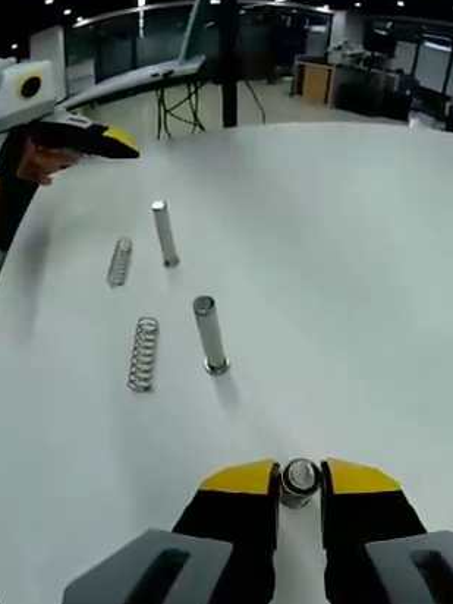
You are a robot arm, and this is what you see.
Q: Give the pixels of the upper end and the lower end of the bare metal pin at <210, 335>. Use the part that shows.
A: <201, 296> and <219, 374>
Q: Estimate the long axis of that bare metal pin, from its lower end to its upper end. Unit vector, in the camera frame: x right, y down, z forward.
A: (-0.10, -0.70, -0.71)
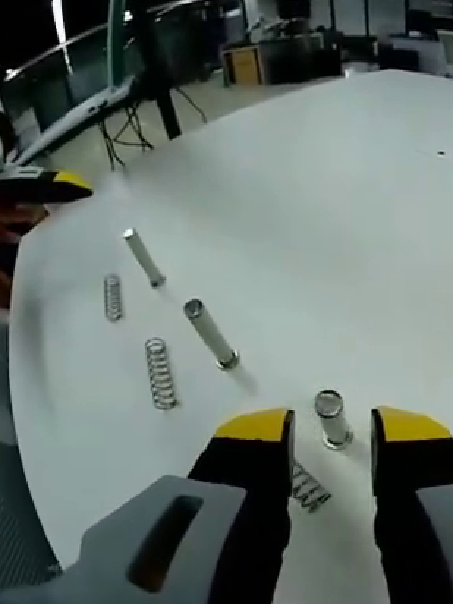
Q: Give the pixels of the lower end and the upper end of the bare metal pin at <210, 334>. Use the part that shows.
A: <234, 367> and <188, 301>
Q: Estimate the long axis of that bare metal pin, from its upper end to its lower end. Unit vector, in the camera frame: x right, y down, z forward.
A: (0.34, 0.63, 0.70)
